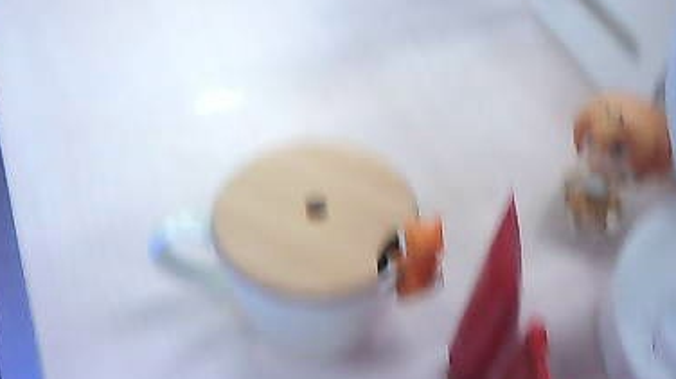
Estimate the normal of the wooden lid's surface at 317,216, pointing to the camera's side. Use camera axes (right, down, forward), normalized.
(0.00, -0.67, -0.74)
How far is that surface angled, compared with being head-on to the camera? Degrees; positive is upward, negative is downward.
40
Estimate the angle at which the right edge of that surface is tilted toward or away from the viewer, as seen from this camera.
Toward the viewer by 2 degrees.
